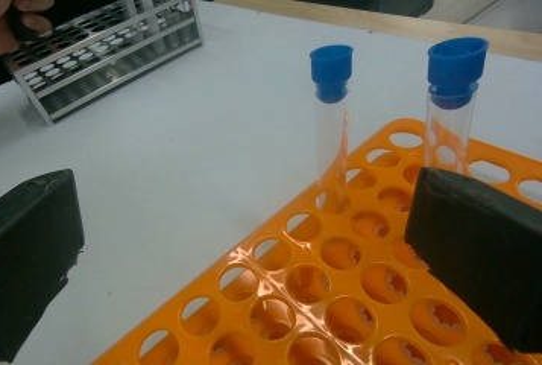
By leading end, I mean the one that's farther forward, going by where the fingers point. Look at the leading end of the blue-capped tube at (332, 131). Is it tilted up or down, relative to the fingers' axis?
Down.
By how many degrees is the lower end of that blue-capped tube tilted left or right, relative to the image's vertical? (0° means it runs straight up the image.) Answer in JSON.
{"direction": "right", "degrees": 1}
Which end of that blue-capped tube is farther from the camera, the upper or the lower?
Lower.
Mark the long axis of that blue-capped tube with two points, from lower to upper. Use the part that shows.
(334, 212) and (330, 45)
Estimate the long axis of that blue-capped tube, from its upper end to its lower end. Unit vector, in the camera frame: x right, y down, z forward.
x=0.13, y=0.74, z=0.66
